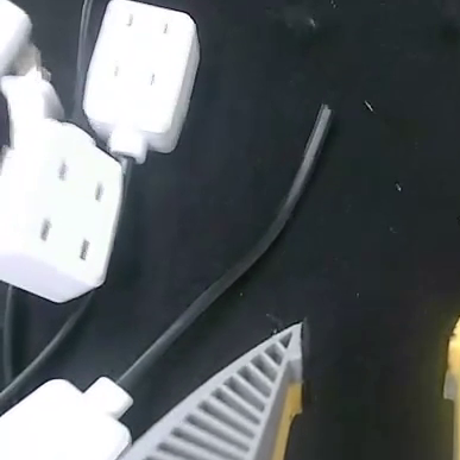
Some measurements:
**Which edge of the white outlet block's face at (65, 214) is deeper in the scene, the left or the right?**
right

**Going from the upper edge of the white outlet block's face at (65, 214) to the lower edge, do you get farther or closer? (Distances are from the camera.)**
closer

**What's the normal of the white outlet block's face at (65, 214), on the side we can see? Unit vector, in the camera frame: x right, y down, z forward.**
[0.66, -0.35, -0.66]

